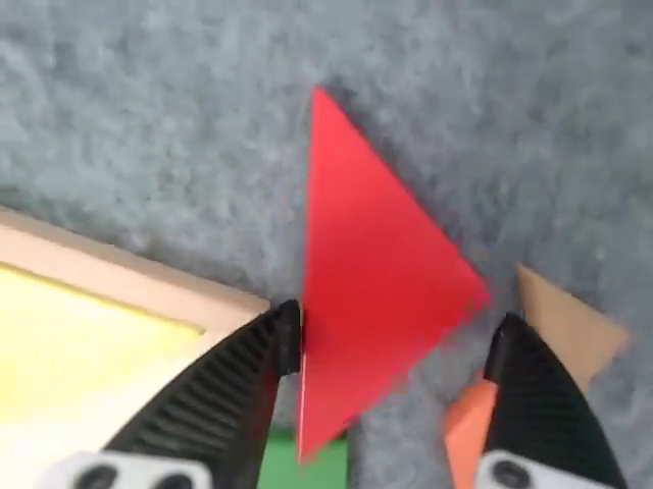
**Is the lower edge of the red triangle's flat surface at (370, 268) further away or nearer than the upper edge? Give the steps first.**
Normal (right, down, forward): x=0.01, y=0.23, z=-0.97
Result: further away

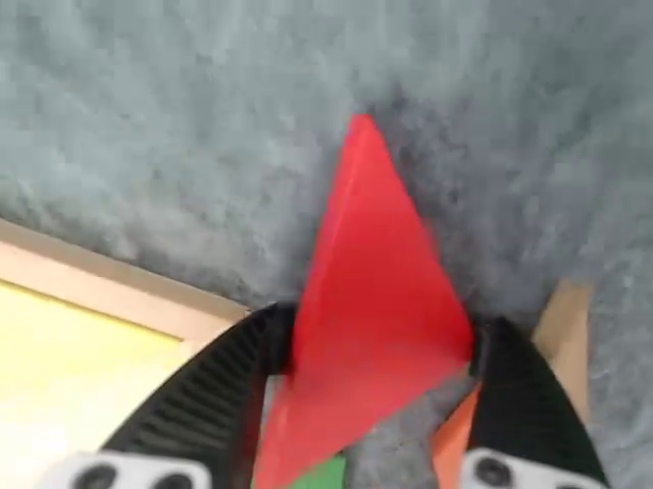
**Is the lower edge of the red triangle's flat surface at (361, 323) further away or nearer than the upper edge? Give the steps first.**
Normal (right, down, forward): x=0.18, y=0.40, z=-0.90
Result: further away

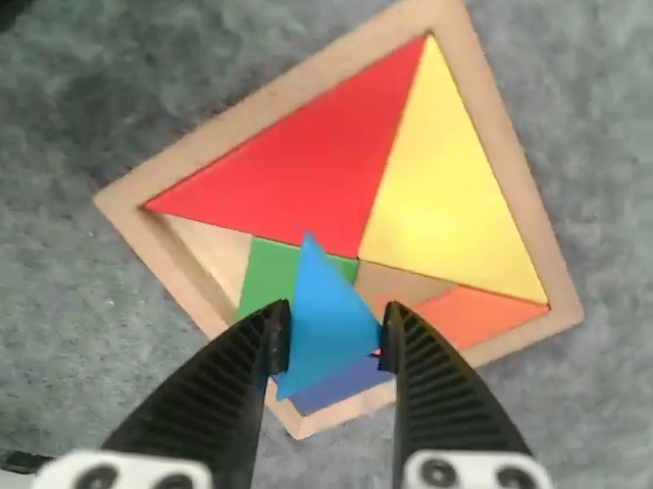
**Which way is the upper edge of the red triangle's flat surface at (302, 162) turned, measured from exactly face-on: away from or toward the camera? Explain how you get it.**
Normal (right, down, forward): x=-0.01, y=0.41, z=-0.91
Result: toward

